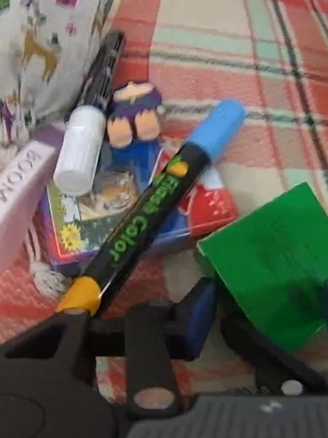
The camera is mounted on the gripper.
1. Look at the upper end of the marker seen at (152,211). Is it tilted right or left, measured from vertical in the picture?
Right
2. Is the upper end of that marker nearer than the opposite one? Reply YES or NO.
NO
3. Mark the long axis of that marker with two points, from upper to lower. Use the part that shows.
(240,103) and (71,322)
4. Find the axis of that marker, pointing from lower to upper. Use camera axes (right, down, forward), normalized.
(0.54, -0.71, 0.45)
